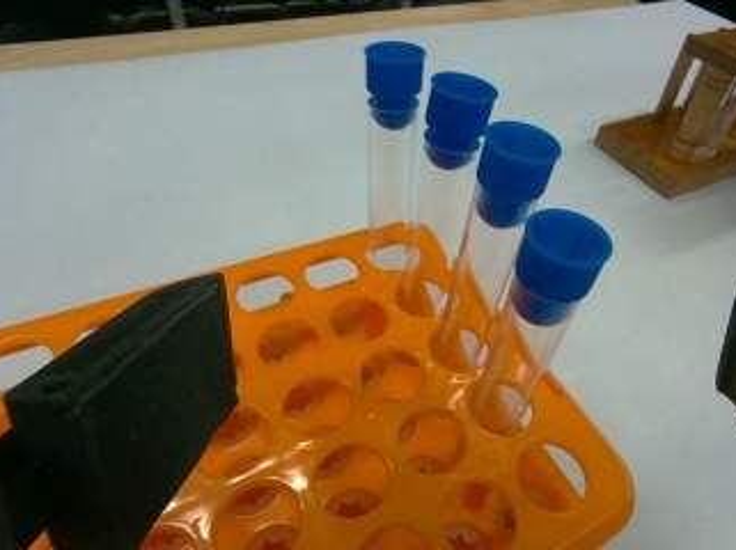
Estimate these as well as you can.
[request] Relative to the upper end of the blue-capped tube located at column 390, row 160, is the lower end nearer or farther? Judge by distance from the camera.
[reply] Farther
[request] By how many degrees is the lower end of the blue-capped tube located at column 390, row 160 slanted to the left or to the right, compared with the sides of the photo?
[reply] 2 degrees left
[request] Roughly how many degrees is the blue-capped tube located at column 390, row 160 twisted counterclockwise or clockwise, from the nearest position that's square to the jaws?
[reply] 6 degrees CW
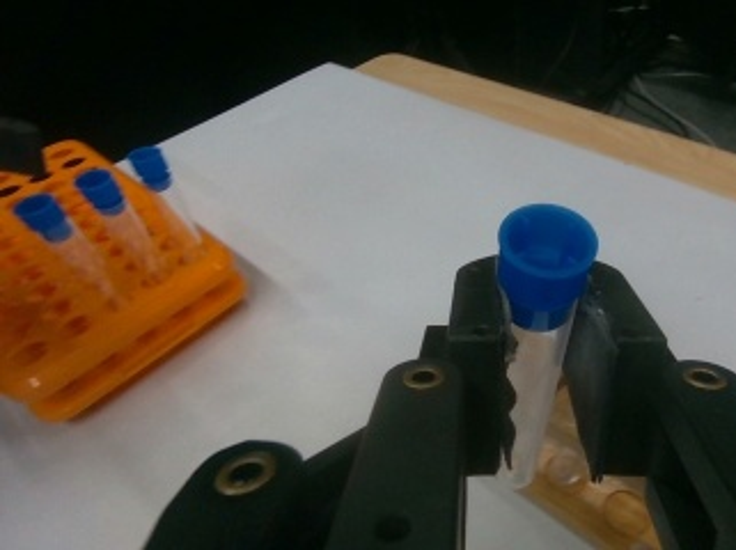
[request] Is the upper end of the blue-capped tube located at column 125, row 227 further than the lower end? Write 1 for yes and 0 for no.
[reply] 0
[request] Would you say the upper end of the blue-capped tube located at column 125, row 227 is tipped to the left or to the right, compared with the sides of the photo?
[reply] Left
